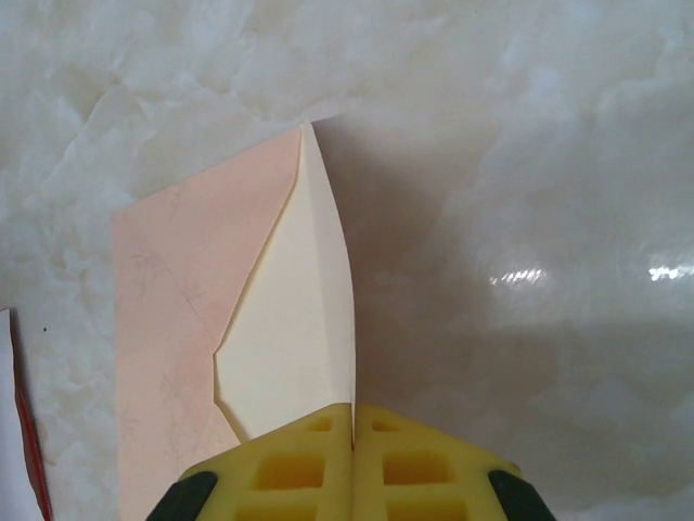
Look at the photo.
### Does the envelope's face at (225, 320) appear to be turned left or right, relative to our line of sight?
left

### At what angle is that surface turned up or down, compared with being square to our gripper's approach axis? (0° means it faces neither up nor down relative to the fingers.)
25° up

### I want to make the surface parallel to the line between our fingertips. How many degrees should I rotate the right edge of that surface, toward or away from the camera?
turn it 29° away from the camera

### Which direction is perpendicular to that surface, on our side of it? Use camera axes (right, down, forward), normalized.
x=-0.49, y=0.01, z=-0.87

